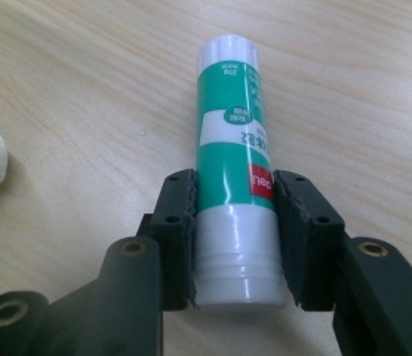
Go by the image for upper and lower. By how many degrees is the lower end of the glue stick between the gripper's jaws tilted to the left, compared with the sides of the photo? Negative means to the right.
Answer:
-4
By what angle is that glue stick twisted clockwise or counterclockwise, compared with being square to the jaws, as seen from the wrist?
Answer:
CCW by 2 degrees.
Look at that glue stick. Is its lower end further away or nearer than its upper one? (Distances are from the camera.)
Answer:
Nearer.
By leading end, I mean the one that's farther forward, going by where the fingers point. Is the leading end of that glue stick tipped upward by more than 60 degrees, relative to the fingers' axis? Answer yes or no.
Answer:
No.
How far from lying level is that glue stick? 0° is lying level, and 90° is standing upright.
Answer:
2 degrees.
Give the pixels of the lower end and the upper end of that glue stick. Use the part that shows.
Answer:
(242, 312) and (224, 35)
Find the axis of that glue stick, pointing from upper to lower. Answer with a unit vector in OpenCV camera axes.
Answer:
x=0.02, y=0.90, z=-0.44
